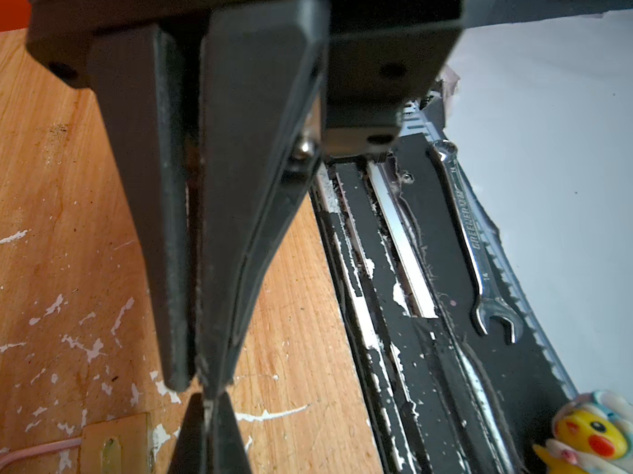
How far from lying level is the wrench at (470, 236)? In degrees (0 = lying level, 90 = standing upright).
0°.

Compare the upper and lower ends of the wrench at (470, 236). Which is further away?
Upper.

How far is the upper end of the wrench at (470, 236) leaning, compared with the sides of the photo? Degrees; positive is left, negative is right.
17

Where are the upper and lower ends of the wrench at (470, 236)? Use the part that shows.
(440, 138) and (503, 344)

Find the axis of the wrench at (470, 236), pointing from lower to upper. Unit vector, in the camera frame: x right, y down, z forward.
x=-0.04, y=-0.87, z=0.49

